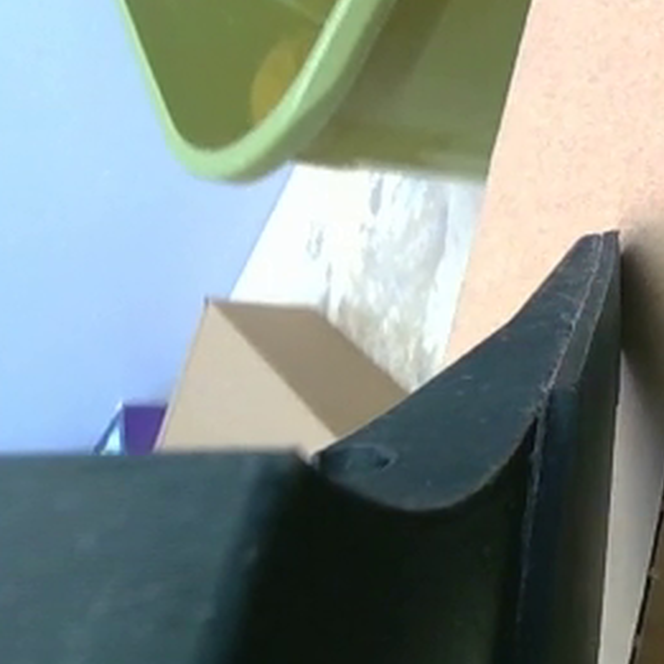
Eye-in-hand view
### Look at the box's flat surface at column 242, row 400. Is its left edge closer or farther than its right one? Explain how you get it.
Normal (right, down, forward): x=-0.87, y=-0.10, z=-0.49
Result: farther

